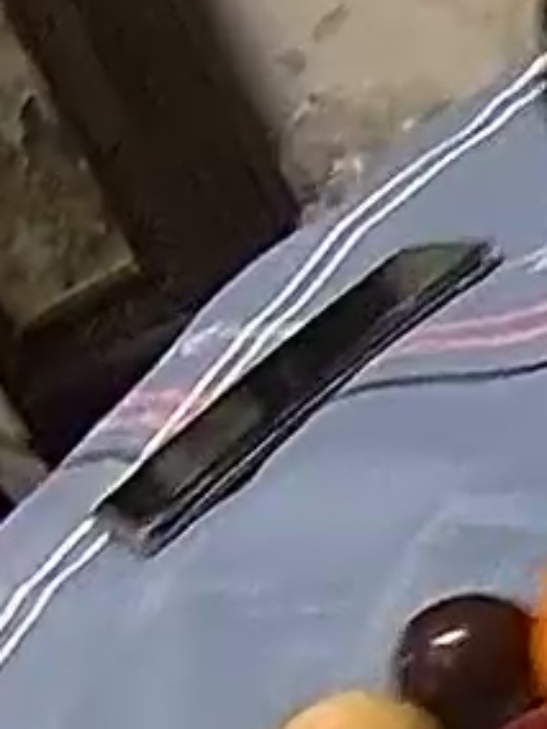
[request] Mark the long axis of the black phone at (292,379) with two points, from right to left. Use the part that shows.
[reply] (477,228) and (117,539)
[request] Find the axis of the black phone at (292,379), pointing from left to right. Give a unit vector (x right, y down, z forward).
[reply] (0.75, -0.61, 0.26)
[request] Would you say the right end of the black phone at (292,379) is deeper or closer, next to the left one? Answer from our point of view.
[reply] Deeper
